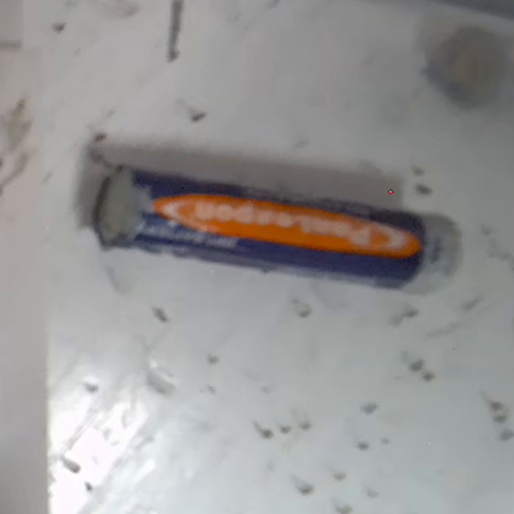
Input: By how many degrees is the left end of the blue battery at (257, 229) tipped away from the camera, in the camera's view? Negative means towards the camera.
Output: -29
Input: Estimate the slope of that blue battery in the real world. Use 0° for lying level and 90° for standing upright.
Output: 5°.
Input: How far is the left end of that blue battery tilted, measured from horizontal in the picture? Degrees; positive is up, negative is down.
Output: 9
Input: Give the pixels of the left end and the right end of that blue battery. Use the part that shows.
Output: (96, 203) and (458, 260)
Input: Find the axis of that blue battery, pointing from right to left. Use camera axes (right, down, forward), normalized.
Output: x=-0.87, y=-0.16, z=-0.47
